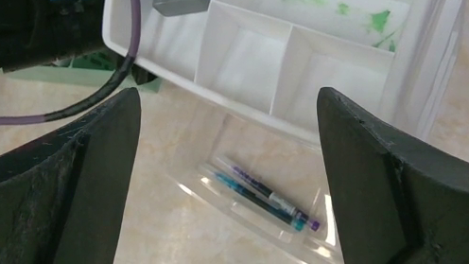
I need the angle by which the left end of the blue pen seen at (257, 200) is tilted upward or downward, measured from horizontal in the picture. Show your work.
Ends: left (214, 173); right (302, 228)
Result: 32 deg up
